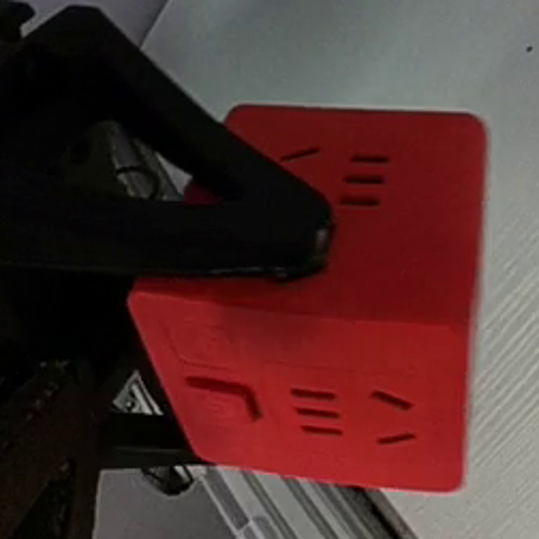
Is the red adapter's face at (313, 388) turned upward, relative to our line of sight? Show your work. Normal (right, down, forward): [-0.28, 0.70, -0.66]
Result: No
